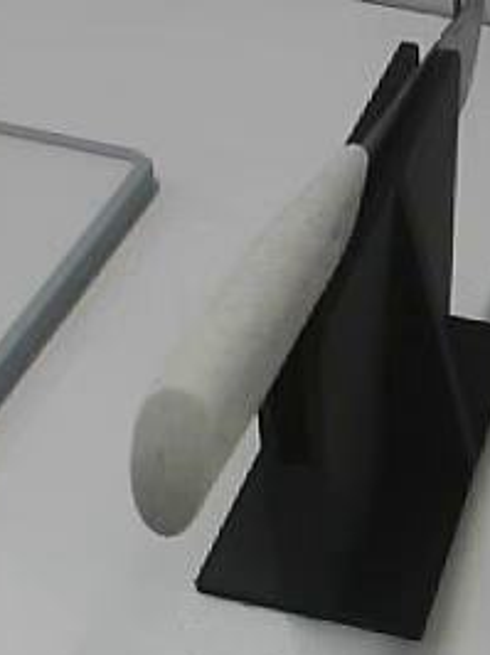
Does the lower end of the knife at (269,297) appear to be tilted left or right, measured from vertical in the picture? Left.
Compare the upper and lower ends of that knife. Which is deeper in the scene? Upper.
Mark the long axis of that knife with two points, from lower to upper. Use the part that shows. (128,516) and (414,70)
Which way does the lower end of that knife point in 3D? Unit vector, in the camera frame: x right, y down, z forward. [-0.38, 0.57, -0.73]
